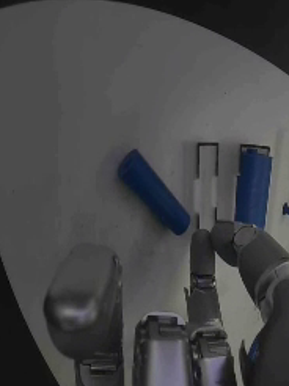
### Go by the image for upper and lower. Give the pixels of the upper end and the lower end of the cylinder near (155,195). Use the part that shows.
(123,158) and (186,230)

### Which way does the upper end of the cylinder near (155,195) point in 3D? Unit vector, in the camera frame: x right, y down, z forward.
[-0.68, -0.60, -0.41]

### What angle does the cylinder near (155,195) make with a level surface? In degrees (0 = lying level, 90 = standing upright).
1°.

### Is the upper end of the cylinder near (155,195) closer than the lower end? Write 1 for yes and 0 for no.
1

